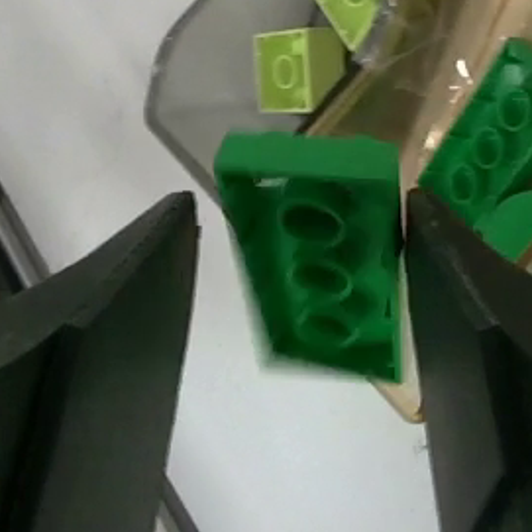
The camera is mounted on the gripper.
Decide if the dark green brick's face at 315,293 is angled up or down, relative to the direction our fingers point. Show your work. Normal (right, down, forward): (-0.08, 0.73, -0.68)
Fingers: (0.04, -0.88, 0.47)
Result: Up.
